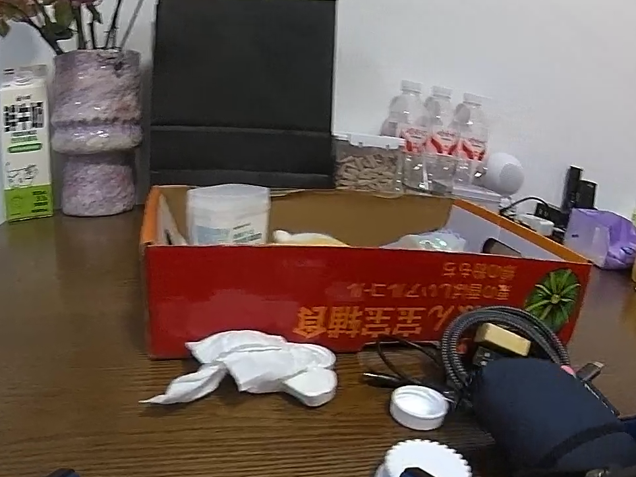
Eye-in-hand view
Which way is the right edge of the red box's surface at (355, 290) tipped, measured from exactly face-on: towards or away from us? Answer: away
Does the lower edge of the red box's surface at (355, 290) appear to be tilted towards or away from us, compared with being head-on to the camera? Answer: away
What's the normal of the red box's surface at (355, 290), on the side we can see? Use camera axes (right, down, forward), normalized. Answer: [0.27, 0.31, -0.91]
